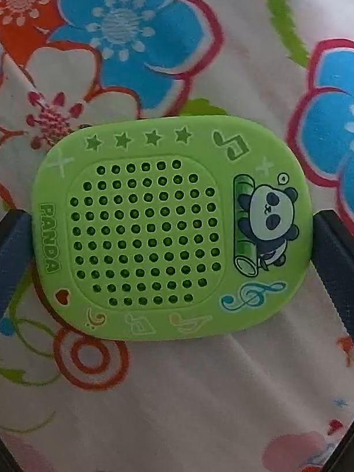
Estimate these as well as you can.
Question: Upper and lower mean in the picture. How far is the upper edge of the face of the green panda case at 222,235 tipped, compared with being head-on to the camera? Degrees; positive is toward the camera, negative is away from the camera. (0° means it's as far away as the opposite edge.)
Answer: 7

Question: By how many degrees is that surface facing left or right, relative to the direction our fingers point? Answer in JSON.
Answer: {"direction": "left", "degrees": 2}

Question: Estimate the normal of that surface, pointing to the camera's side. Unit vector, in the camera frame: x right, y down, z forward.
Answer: (-0.01, 0.13, -0.99)

